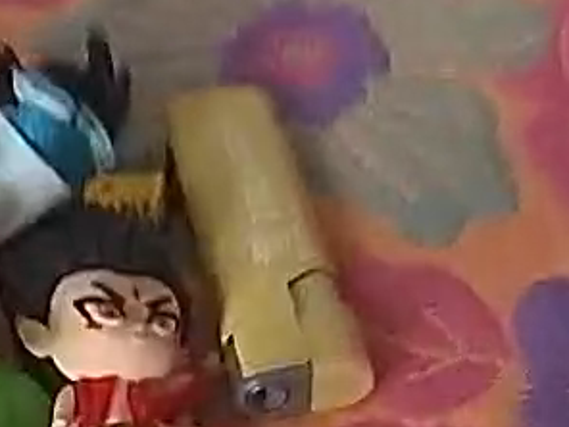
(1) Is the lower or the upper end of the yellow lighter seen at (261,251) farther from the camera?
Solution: Upper
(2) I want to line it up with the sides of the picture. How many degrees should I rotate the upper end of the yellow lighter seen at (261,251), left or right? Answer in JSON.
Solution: {"turn": "right", "degrees": 15}
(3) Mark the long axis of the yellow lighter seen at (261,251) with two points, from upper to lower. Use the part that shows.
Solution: (212,83) and (305,420)
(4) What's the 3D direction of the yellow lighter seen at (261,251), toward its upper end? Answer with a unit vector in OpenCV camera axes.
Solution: x=-0.20, y=-0.67, z=0.71
